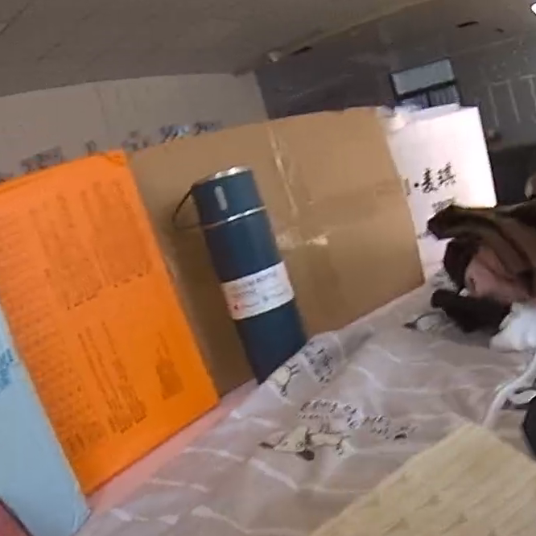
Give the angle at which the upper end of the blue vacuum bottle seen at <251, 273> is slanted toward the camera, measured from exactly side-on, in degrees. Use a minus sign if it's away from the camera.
5

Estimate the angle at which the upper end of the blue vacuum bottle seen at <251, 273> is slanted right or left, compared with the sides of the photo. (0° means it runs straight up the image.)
18° left

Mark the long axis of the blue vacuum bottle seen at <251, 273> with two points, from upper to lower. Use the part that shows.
<220, 172> and <285, 374>

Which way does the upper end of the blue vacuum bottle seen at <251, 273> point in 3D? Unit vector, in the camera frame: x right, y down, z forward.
(-0.31, -0.95, -0.08)

